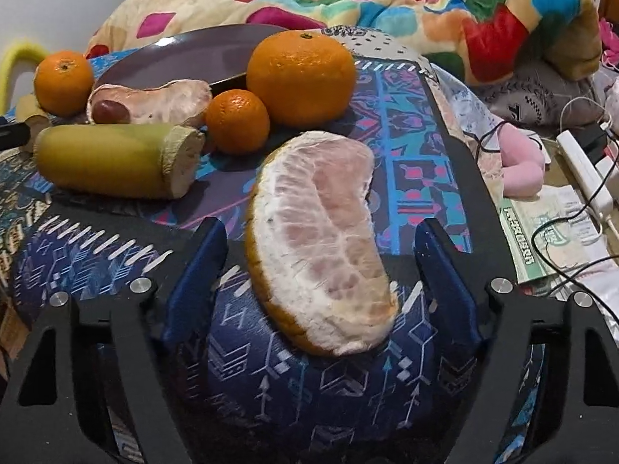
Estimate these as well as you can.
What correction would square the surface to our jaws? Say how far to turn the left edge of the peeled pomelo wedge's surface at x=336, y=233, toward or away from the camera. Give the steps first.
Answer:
Normal (right, down, forward): x=0.31, y=-0.56, z=-0.77
Line between the fingertips: x=1.00, y=0.01, z=-0.03
Result: Turn it away from the camera by 19°.
